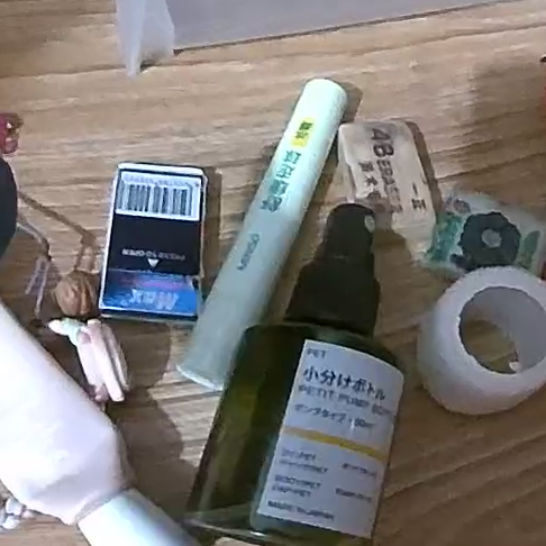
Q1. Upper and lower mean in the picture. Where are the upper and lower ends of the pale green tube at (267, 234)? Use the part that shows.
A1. (331, 80) and (200, 384)

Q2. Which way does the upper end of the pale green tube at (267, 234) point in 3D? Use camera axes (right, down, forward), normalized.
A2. [0.34, -0.85, 0.40]

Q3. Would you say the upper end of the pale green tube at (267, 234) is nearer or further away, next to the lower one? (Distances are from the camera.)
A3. further away

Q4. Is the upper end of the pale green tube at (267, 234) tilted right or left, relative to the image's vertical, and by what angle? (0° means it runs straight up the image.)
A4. right by 23°

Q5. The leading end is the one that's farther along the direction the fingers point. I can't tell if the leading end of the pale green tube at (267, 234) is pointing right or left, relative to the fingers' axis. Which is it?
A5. right

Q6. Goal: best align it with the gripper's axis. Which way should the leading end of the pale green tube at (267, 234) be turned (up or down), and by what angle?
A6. turn it down by 23°

